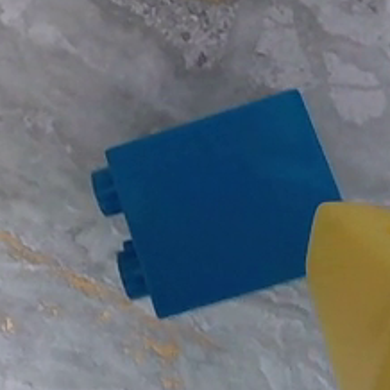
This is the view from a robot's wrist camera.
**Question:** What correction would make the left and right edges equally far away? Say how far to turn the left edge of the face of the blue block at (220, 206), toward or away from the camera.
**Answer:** Turn it away from the camera by 2°

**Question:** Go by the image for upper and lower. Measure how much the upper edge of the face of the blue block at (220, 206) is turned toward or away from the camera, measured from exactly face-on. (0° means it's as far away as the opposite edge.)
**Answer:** Toward by 4°

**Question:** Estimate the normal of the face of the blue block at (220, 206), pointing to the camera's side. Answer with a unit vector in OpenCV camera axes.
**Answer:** x=0.00, y=0.06, z=-1.00

